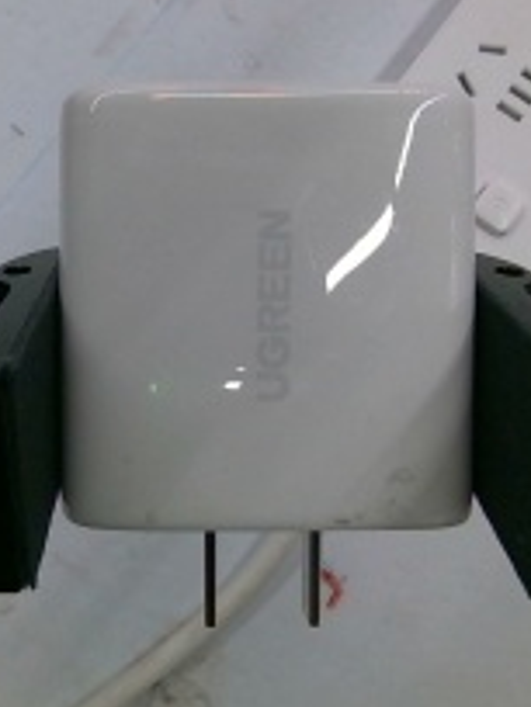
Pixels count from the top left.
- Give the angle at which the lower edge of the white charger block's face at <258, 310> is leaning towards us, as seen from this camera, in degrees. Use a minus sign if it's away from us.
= -4
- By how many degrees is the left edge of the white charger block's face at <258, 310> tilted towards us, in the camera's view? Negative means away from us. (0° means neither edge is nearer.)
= 5
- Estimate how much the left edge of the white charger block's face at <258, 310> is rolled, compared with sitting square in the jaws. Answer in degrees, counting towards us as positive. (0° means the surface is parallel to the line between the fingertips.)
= 0
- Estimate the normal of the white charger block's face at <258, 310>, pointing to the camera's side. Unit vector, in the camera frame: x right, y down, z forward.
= [0.10, 0.13, -0.99]
